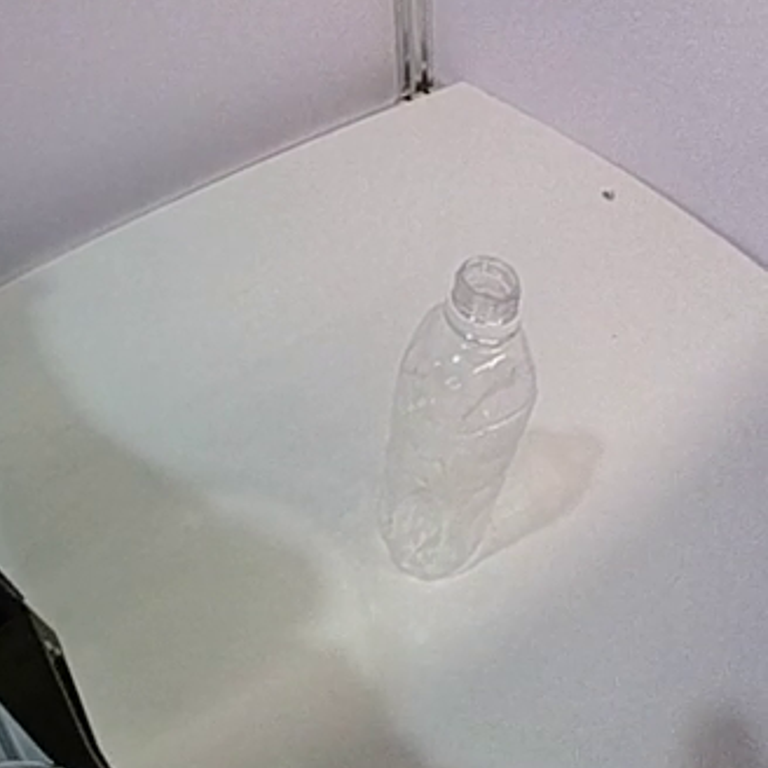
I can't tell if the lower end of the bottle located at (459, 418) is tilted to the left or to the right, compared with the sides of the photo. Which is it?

left

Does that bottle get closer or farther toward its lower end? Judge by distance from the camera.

farther

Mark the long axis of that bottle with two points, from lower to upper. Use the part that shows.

(413, 575) and (495, 258)

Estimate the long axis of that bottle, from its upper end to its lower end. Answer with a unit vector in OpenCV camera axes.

[-0.12, 0.73, 0.67]

